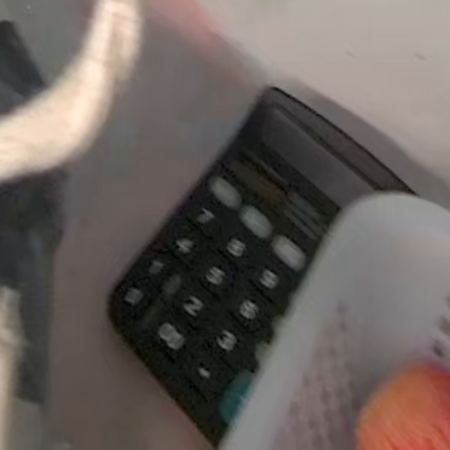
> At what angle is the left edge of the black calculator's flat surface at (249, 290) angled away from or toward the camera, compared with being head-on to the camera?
away by 2°
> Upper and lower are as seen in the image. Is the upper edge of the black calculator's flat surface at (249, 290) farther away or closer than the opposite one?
farther away
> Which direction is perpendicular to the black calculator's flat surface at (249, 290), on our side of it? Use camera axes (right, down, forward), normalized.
x=-0.05, y=-0.36, z=-0.93
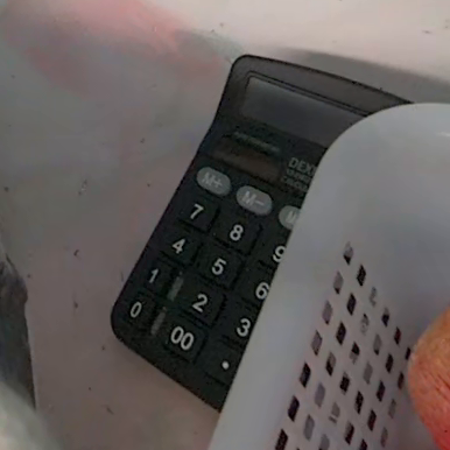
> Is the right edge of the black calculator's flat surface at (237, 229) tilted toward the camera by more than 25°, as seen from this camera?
no
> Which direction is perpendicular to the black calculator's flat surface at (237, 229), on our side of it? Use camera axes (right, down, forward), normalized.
x=-0.25, y=-0.36, z=-0.90
